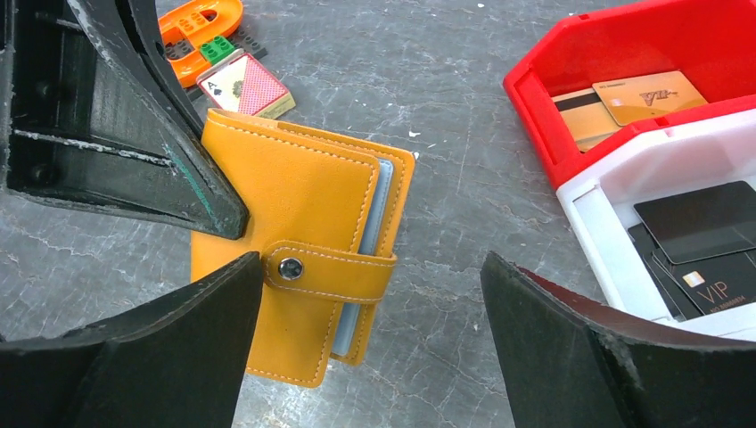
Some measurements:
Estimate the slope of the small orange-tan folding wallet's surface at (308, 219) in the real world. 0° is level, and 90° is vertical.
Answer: 41 degrees
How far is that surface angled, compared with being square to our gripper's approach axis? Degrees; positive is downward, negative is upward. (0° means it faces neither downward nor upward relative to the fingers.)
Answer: -39
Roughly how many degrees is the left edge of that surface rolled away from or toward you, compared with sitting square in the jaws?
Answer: away from me by 2 degrees
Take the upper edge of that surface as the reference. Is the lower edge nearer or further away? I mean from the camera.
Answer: further away
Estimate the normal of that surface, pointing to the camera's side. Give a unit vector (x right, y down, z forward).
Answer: x=-0.02, y=0.20, z=-0.98
